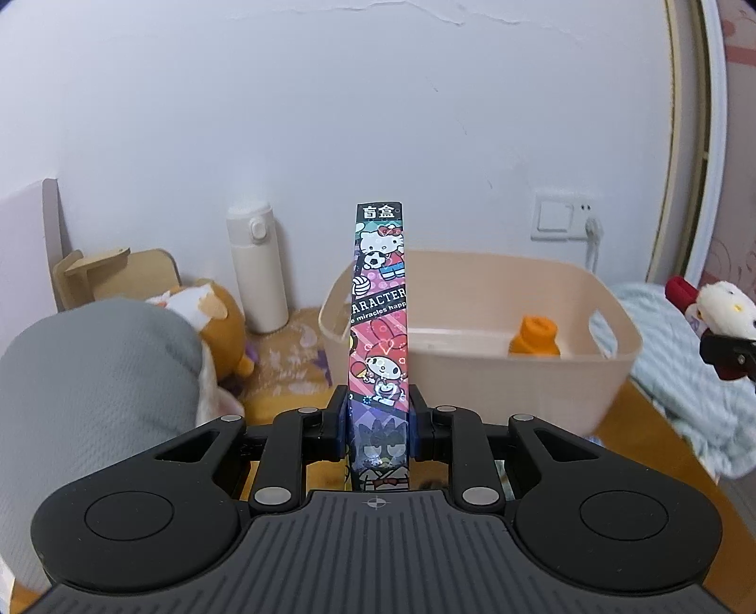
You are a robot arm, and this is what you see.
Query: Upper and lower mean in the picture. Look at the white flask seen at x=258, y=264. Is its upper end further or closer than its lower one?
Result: closer
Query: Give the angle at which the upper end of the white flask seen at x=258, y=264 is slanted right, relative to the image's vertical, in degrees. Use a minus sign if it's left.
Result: -10
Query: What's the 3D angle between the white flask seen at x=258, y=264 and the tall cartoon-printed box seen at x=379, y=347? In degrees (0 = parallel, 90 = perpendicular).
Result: 60 degrees
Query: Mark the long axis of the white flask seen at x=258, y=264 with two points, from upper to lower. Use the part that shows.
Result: x=247, y=195 and x=272, y=332
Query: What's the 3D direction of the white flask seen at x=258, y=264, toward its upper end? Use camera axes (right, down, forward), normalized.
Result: x=-0.02, y=-0.85, z=-0.53
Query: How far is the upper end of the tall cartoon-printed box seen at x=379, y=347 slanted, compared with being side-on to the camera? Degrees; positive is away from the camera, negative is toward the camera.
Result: 26
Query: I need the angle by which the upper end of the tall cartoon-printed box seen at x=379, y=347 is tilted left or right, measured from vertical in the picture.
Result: left by 1 degree
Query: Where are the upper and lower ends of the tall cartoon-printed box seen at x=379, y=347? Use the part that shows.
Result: x=377, y=201 and x=380, y=491
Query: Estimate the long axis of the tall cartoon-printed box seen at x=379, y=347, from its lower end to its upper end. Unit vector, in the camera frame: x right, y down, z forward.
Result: x=-0.01, y=-0.88, z=0.47
